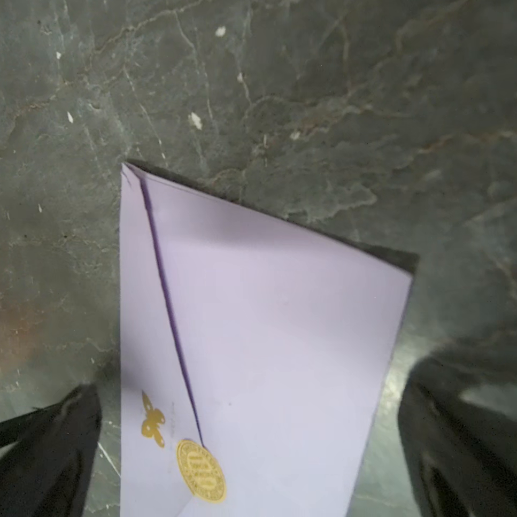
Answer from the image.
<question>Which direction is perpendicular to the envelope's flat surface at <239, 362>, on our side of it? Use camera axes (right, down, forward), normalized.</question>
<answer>(-0.53, 0.34, -0.78)</answer>
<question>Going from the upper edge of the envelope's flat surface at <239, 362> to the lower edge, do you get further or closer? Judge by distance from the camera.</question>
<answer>Further</answer>
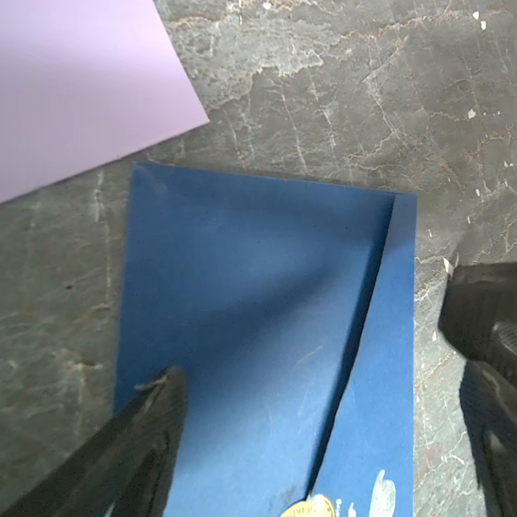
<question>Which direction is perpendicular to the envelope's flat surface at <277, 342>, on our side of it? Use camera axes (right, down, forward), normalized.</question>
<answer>(0.38, 0.08, -0.92)</answer>
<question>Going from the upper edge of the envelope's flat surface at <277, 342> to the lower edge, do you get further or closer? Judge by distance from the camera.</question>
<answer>Further</answer>
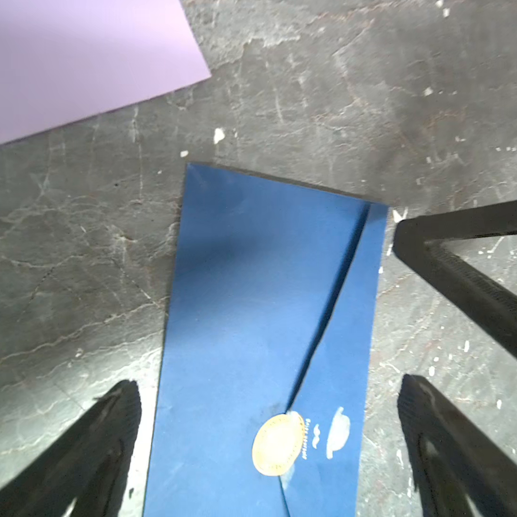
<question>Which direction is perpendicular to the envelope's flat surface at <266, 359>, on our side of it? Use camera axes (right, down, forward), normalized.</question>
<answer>(0.43, 0.11, -0.90)</answer>
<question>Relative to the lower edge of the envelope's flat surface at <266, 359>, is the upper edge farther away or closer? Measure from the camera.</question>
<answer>Closer</answer>
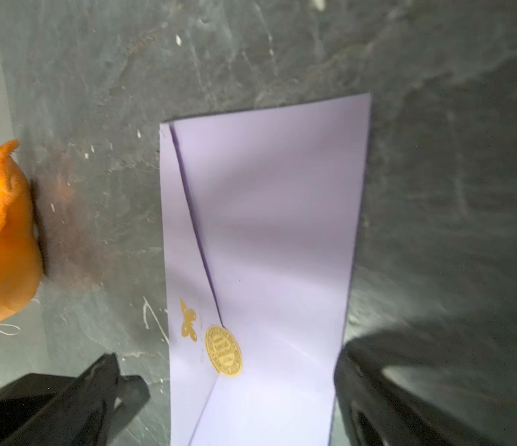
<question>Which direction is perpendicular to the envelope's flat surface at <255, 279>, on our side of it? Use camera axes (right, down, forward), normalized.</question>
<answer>(-0.55, 0.16, -0.82)</answer>
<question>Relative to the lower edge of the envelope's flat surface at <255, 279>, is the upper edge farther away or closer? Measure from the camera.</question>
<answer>Closer</answer>
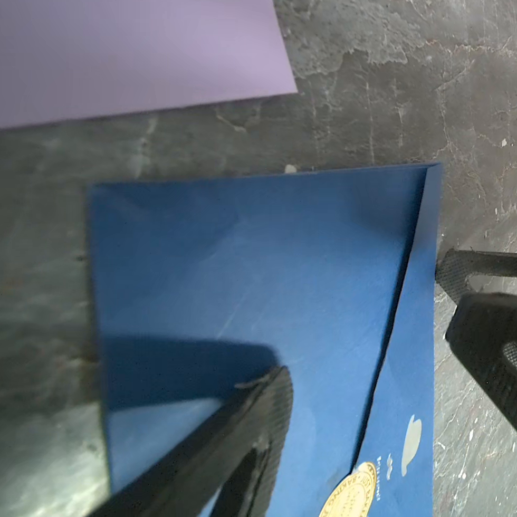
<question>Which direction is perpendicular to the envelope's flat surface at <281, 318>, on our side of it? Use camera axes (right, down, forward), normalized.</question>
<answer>(0.47, 0.21, -0.86)</answer>
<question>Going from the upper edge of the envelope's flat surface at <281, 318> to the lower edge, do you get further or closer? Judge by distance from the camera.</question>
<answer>Further</answer>
